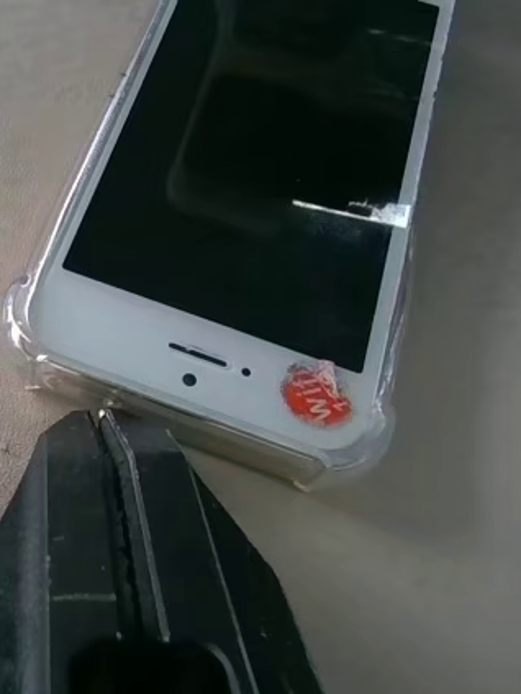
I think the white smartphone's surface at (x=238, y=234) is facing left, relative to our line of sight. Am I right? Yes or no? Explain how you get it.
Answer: Normal (right, down, forward): [0.31, -0.43, -0.85]
Result: no
